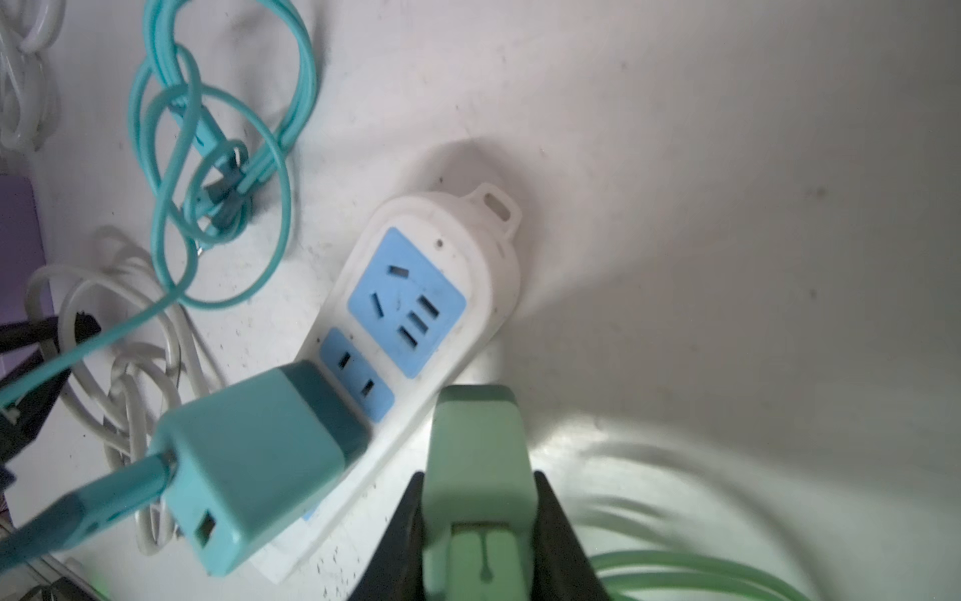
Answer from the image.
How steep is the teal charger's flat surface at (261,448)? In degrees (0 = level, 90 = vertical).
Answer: 76 degrees
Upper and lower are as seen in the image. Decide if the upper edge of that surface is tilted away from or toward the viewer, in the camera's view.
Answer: away
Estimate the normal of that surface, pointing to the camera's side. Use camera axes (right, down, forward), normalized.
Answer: x=0.41, y=-0.69, z=-0.60
